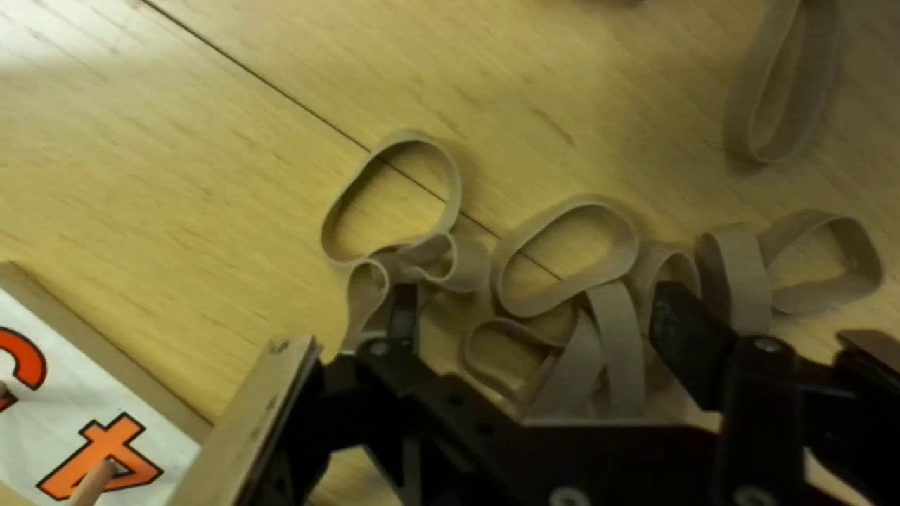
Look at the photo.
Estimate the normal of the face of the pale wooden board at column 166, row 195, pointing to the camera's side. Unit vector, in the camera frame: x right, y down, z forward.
x=0.13, y=0.31, z=-0.94
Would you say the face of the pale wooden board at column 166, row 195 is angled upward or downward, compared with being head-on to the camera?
down
